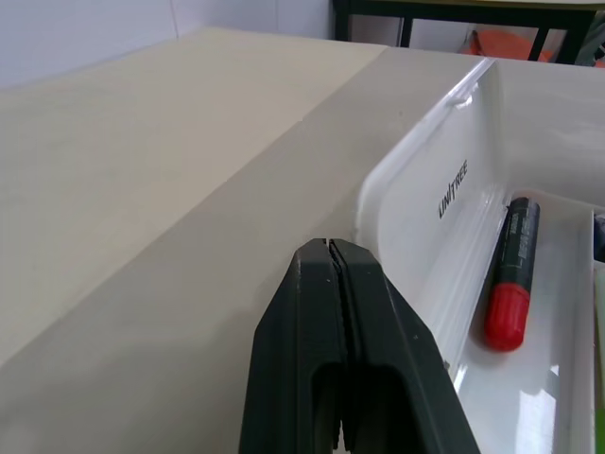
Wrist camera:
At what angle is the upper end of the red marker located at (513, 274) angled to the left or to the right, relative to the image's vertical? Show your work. Ends: upper (526, 198); lower (500, 350)
Result: 10° to the right
